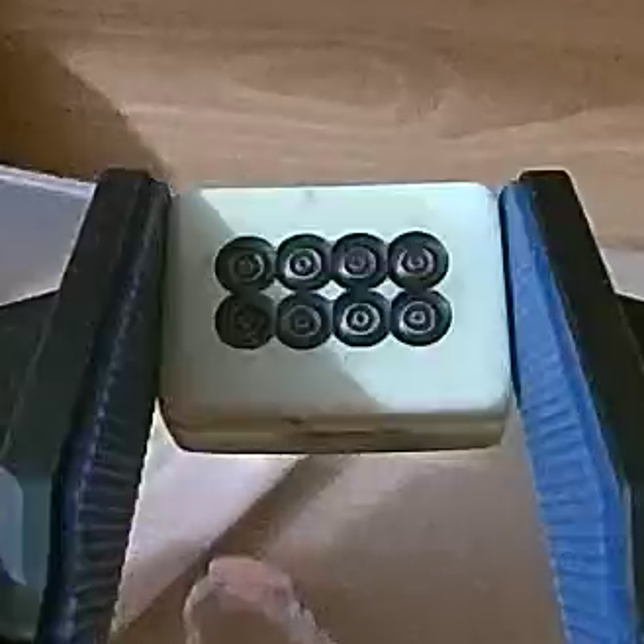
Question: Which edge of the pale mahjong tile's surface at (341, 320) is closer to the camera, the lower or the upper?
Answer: the lower edge

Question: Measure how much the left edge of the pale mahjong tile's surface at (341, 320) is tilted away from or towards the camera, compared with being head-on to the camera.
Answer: away from the camera by 3 deg

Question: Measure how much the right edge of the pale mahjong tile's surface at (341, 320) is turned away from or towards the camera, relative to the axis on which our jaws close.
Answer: towards the camera by 4 deg

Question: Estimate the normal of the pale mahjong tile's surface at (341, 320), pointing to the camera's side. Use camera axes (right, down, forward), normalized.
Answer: [-0.06, -0.22, -0.97]

